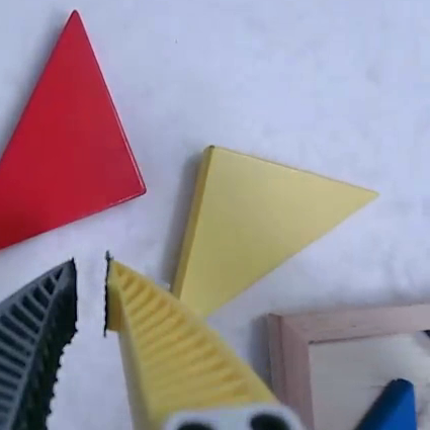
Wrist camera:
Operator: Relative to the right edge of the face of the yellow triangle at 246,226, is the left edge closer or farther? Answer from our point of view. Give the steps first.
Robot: Normal (right, down, forward): (0.39, -0.04, -0.92)
Result: closer
